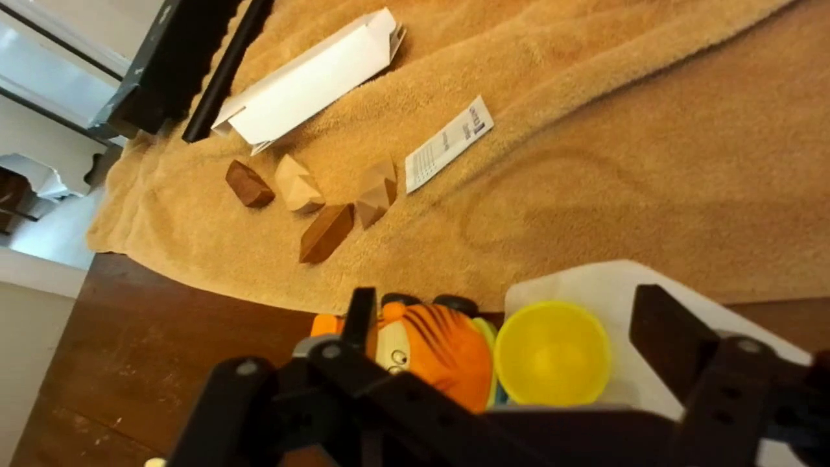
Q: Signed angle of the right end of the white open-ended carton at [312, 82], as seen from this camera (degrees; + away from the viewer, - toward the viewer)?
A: -12
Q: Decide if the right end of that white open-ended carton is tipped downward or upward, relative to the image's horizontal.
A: Up.
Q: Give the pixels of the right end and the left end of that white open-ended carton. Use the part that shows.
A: [401, 23] and [222, 140]
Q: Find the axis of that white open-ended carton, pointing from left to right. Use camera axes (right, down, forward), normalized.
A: (0.86, -0.48, -0.18)
